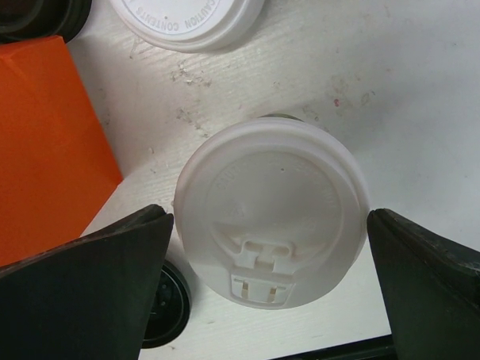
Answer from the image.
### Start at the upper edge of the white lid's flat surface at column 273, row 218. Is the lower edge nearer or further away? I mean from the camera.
Further away.

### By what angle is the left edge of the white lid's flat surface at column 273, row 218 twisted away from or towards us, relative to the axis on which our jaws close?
Away from us by 2°.

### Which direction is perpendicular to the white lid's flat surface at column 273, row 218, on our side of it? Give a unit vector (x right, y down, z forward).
(-0.13, 0.31, -0.94)

